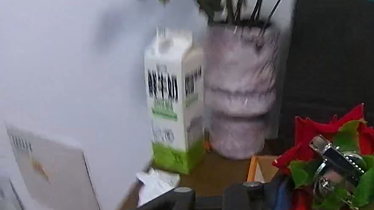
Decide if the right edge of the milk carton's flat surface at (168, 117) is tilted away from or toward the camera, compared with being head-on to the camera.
toward the camera
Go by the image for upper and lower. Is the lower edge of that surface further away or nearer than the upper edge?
further away
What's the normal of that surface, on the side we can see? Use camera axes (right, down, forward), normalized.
x=-0.48, y=0.37, z=-0.80
